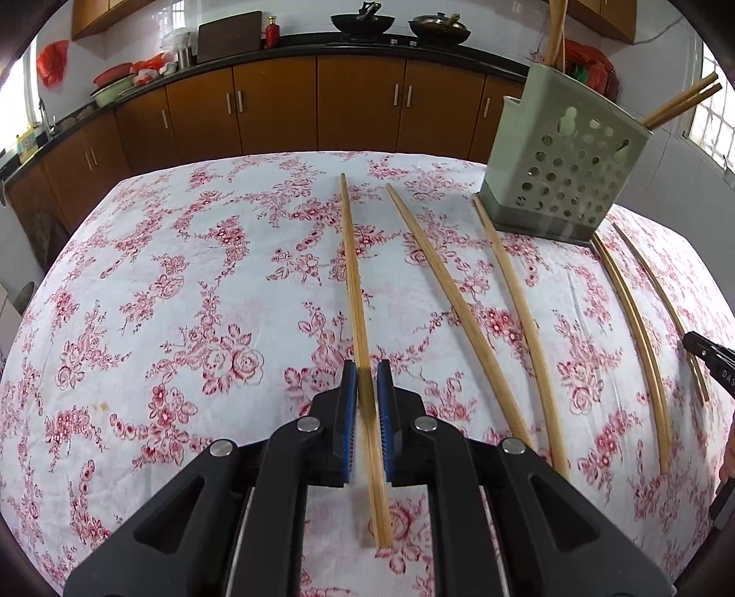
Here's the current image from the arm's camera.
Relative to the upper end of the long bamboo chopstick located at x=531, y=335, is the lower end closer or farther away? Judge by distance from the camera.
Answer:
Closer.
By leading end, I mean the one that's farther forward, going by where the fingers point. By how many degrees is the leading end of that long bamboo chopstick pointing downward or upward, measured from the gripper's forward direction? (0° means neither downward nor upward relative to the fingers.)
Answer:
36 deg upward.
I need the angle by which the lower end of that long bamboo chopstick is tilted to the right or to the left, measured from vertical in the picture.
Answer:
17 deg to the right.
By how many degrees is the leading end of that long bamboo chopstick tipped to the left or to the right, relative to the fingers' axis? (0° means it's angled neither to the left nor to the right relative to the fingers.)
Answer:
1 deg to the right.
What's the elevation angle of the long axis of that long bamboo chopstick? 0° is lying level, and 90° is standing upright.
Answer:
0 deg.
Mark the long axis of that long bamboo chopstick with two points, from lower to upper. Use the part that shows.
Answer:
x=561, y=481 and x=473, y=195
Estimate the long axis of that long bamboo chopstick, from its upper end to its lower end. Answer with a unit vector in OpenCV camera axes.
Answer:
(-0.01, 0.79, -0.62)
